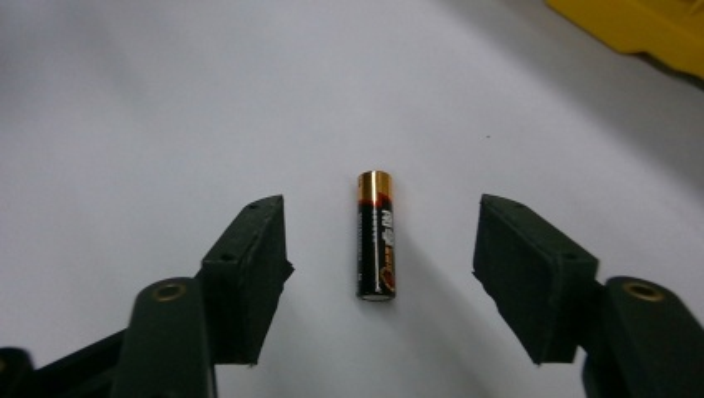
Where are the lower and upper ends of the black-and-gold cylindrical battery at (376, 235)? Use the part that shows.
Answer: (376, 300) and (375, 171)
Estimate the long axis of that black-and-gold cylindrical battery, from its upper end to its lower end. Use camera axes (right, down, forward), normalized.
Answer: [-0.02, 0.91, -0.40]
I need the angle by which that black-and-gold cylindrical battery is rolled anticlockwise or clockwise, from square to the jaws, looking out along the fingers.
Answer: 2 degrees clockwise
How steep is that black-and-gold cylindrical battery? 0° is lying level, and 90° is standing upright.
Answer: 2 degrees
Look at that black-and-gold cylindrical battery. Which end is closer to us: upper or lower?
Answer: Lower
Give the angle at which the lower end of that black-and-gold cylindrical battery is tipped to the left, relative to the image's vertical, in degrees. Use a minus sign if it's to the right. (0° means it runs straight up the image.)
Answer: 0
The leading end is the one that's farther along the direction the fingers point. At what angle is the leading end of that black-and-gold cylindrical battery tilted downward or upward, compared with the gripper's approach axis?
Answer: 48 degrees up
